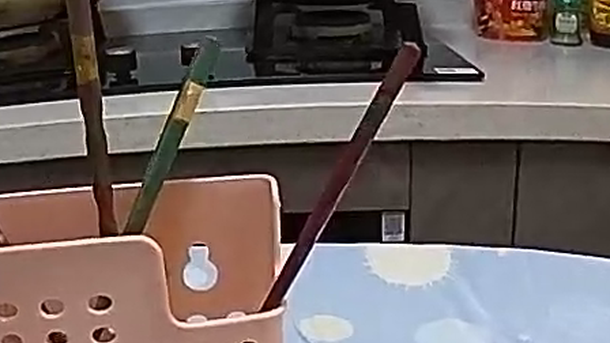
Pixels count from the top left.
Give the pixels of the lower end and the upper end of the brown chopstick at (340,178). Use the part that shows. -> (265,314) and (413,43)
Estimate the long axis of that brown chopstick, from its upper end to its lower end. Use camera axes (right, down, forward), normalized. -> (-0.46, 0.87, 0.17)
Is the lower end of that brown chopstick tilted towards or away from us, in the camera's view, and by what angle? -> 9 degrees away
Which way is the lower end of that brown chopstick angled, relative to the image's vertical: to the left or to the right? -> Left
